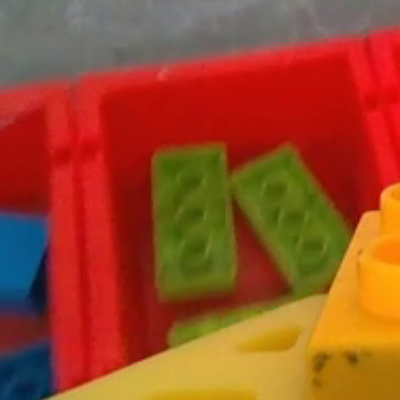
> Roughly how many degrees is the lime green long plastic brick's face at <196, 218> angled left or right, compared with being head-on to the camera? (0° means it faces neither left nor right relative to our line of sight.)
3° left
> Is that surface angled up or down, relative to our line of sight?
Up
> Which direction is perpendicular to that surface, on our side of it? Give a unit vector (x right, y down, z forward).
(-0.05, -0.39, -0.92)
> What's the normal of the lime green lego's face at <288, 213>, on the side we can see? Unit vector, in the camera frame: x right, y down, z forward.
(-0.16, -0.35, -0.92)
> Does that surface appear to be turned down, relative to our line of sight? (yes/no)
No
